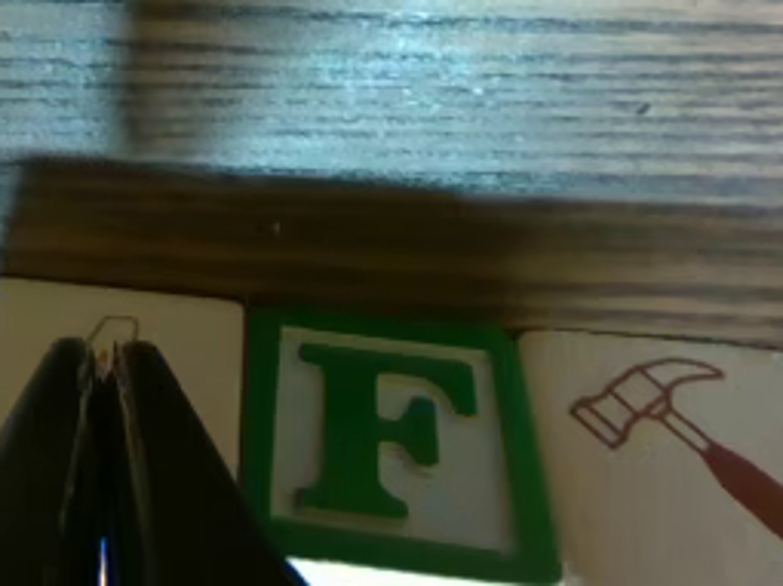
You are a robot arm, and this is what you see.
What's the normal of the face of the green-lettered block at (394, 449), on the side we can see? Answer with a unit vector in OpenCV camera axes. [0.17, -0.64, -0.75]
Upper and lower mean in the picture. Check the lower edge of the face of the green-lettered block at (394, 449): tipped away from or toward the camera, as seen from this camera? Toward
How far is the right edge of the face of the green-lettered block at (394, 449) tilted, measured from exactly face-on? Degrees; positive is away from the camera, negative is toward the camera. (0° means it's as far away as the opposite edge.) 12
